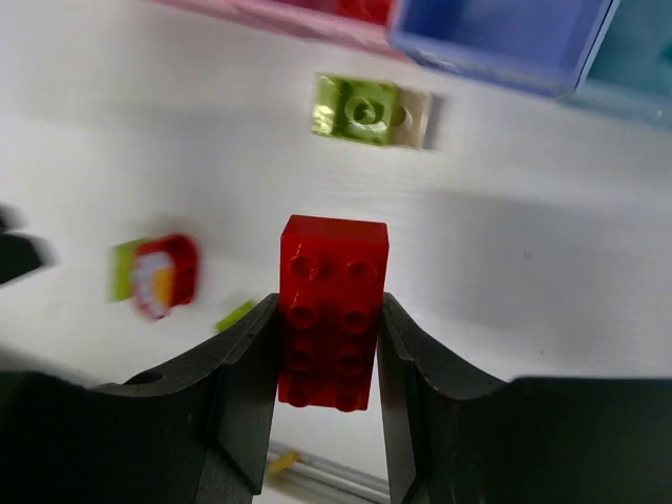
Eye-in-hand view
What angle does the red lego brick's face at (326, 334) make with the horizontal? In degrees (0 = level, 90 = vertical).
19°.
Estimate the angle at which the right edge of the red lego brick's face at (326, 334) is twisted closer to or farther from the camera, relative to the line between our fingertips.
0°.
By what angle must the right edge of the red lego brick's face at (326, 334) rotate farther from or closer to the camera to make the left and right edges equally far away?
Turn it farther from the camera by 4°.
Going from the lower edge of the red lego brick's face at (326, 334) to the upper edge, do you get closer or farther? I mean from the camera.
Closer.
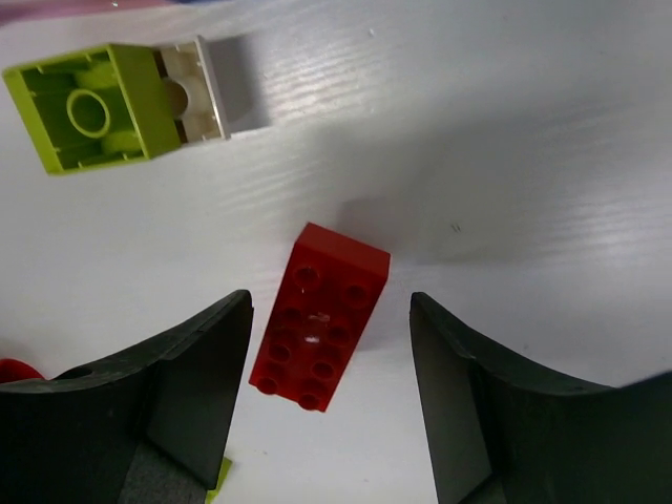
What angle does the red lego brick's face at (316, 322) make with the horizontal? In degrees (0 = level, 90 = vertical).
5°.
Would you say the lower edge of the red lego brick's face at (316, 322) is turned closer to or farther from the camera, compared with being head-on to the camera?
Farther.
